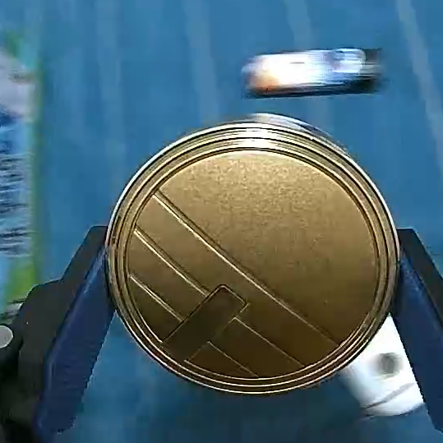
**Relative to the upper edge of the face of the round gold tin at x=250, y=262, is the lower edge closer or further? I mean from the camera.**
Further

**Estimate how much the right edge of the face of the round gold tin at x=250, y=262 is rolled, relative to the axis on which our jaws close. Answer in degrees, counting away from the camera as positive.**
-4

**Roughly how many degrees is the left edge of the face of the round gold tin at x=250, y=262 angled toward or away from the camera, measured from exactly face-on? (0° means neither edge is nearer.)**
4 degrees away

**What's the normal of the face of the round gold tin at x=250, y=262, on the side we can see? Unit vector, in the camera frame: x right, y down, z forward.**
[-0.13, 0.10, -0.99]

